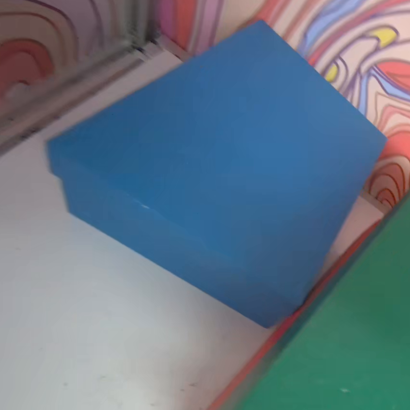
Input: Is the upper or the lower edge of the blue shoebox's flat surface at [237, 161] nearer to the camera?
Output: lower
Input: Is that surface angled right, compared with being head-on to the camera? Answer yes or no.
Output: yes
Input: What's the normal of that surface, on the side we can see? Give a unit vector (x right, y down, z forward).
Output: [0.17, -0.50, -0.85]
